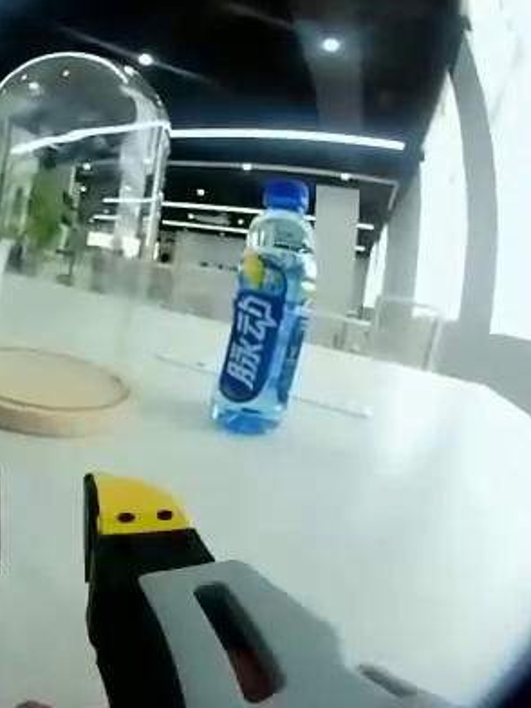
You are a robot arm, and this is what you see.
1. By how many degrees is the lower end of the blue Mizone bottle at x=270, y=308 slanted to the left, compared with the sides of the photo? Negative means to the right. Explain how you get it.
Ends: lower x=242, y=434; upper x=281, y=179
Result: 9
